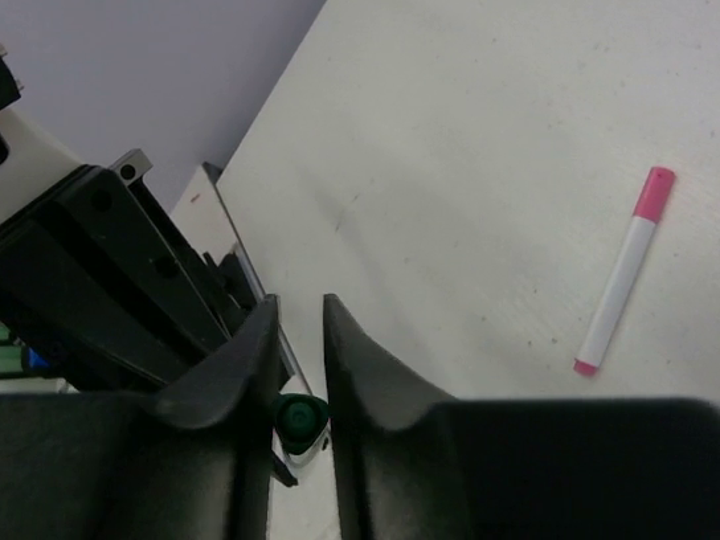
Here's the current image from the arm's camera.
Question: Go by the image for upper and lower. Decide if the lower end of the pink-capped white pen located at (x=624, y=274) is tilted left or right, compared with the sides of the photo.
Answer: left

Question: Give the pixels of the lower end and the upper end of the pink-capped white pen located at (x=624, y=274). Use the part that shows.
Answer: (x=583, y=376) and (x=666, y=168)

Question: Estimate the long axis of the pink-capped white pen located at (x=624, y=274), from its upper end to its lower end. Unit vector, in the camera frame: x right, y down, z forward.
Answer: [-0.36, 0.93, 0.05]

